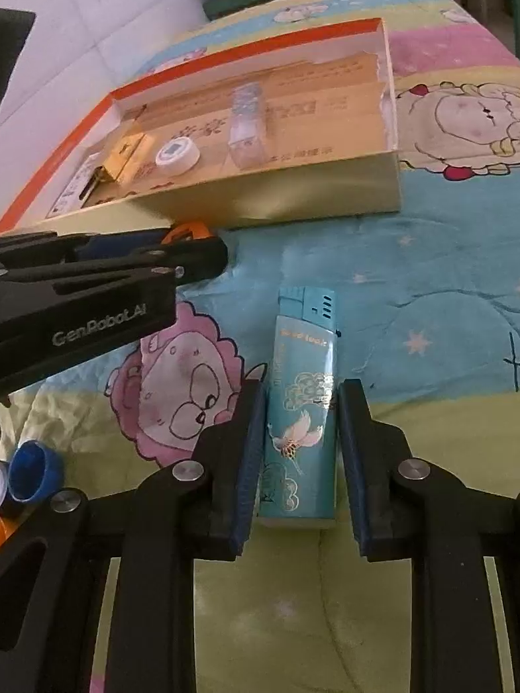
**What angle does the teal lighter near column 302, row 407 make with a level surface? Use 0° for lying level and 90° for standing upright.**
3°

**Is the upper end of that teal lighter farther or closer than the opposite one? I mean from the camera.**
farther

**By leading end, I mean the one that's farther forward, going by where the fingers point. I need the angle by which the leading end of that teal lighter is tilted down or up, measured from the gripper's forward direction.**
up by 39°

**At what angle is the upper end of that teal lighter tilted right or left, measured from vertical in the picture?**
right by 2°

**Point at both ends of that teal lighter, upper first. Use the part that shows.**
column 306, row 287 and column 297, row 527

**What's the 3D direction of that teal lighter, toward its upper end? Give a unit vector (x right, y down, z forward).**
(0.09, -0.89, 0.45)

